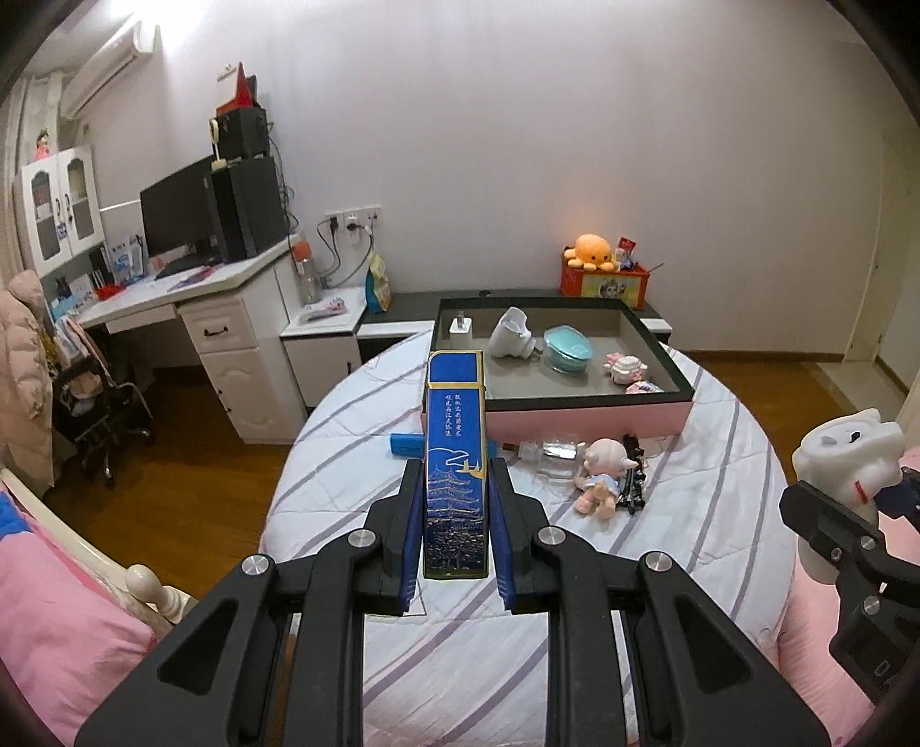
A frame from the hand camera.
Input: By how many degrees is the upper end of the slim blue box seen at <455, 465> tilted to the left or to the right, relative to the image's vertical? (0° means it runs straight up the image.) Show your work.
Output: Ends: upper <455, 350>; lower <455, 578>
Result: 0°
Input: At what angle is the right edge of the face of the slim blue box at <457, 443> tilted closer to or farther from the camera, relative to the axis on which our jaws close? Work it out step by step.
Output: Normal (right, down, forward): (-0.01, -0.44, -0.90)
Line between the fingertips: (1.00, 0.01, 0.04)
Result: 3° closer to the camera
